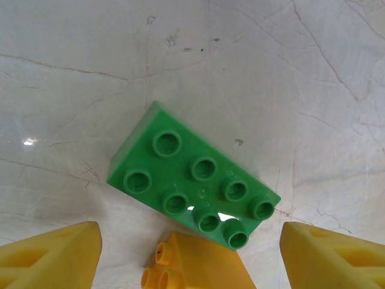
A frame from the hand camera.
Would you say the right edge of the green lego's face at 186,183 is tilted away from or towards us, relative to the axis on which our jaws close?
Away from us.

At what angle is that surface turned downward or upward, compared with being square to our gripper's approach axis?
6 degrees upward.

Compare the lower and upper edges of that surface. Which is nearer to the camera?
The upper edge.

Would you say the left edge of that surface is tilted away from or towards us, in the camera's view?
Towards us.

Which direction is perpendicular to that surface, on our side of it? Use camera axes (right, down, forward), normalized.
[0.25, 0.34, -0.91]

